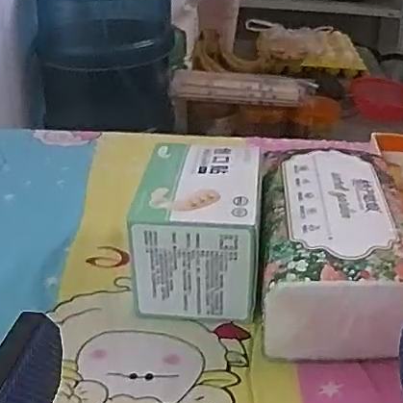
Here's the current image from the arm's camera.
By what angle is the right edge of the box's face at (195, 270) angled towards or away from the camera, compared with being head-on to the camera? towards by 6 degrees
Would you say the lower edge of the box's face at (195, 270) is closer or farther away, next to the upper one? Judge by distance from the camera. farther away
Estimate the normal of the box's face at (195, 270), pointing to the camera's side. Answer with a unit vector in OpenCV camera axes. (-0.08, 0.52, -0.85)
